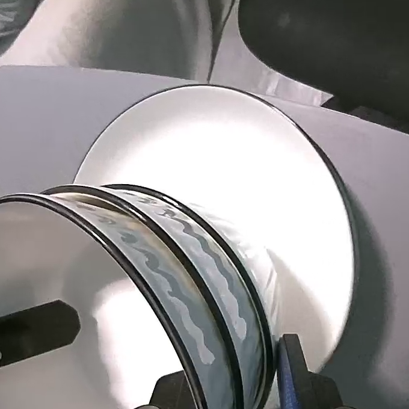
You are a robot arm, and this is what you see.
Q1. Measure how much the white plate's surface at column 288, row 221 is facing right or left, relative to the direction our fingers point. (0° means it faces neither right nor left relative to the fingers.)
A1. 30° left.

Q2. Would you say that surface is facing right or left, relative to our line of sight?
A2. Left.

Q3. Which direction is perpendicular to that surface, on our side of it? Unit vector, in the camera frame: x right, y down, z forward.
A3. x=-0.58, y=-0.01, z=-0.81

